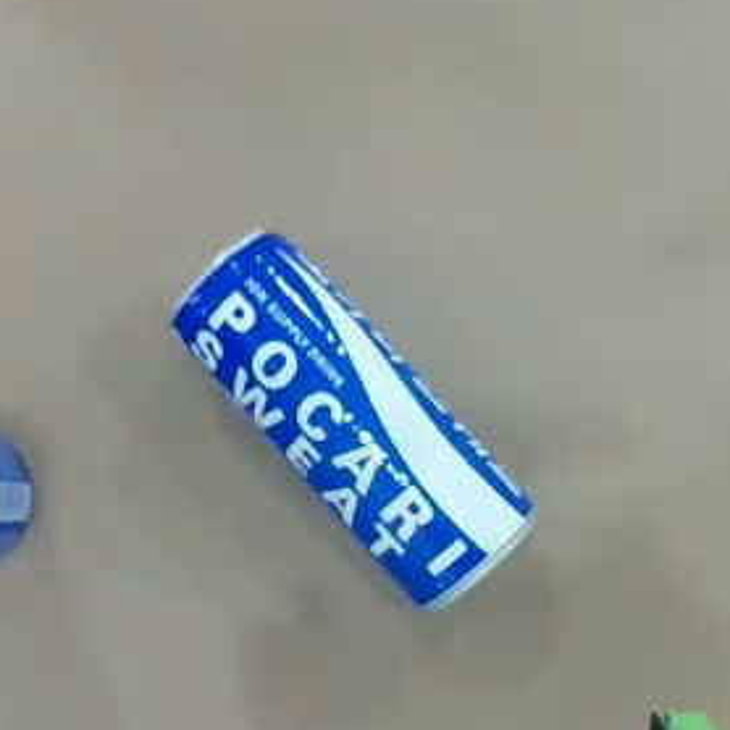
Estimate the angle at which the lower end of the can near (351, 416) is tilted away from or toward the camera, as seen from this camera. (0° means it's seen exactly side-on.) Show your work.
Ends: lower (487, 573); upper (214, 260)
Axis, upper to lower (right, down, forward): [0.66, 0.75, -0.11]
Result: toward by 5°
